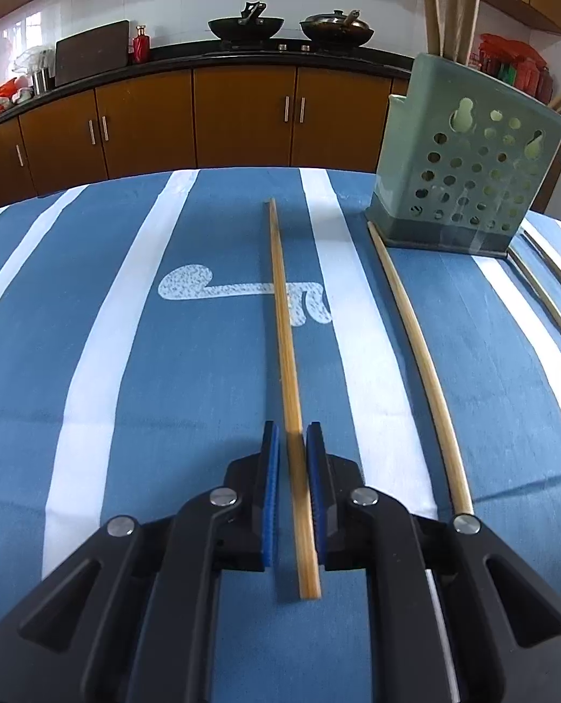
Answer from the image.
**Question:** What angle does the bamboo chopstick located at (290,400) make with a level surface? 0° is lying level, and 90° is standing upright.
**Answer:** 1°

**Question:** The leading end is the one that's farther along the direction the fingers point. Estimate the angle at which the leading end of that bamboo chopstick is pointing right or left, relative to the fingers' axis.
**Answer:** 6° left

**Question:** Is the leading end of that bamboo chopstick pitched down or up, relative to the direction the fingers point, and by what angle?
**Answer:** 36° up

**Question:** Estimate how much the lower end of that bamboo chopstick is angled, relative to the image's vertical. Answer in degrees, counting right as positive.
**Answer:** 6

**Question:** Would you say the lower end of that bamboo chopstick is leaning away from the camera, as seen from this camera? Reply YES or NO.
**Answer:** NO

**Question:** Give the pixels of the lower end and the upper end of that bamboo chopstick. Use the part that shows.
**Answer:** (310,600) and (272,199)

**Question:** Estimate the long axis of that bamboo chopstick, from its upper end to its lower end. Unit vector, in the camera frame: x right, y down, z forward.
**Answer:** [0.06, 0.77, -0.63]

